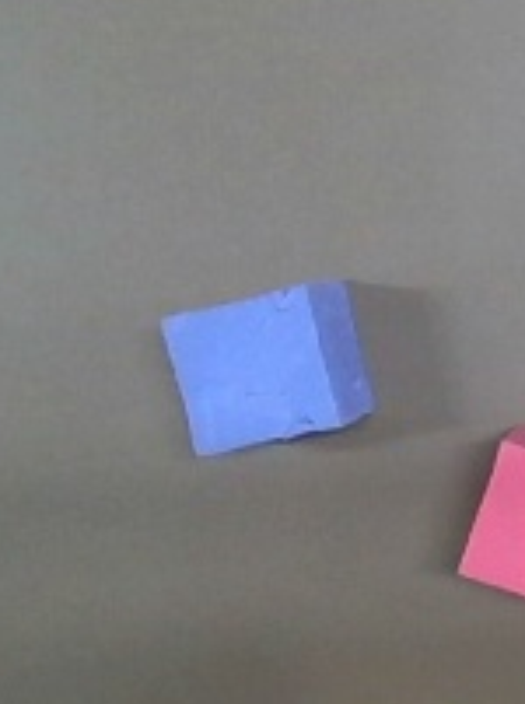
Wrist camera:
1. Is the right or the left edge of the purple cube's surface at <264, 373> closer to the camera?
right
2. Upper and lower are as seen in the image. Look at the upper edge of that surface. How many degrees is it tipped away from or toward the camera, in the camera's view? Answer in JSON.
{"direction": "toward", "degrees": 7}
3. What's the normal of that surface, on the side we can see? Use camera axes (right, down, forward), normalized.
x=-0.30, y=0.09, z=-0.95
